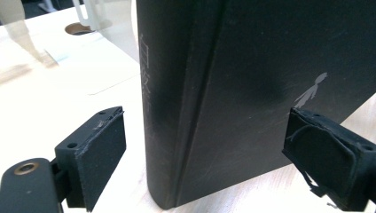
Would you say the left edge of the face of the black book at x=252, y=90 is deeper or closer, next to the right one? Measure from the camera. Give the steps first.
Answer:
Normal (right, down, forward): x=0.38, y=0.64, z=-0.67
Result: Closer
